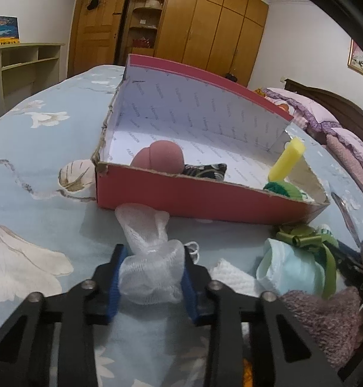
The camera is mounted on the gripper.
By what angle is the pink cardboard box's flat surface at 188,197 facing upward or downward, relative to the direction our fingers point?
Down by 39°.
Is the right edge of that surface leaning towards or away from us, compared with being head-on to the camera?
Away.
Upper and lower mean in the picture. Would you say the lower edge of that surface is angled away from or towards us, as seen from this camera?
Away.
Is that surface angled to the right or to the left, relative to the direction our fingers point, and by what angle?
Left by 1°.
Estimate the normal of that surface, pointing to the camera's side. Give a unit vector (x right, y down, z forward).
[0.09, 0.78, -0.62]
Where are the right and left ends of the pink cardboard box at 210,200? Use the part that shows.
323,219 and 94,184
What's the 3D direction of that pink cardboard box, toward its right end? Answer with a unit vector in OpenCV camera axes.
[0.94, 0.14, 0.32]
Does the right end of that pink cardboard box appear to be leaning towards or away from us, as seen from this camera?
Away.
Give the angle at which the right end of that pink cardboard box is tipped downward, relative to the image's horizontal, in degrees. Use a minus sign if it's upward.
9
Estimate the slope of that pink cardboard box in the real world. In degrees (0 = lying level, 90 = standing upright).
4°.
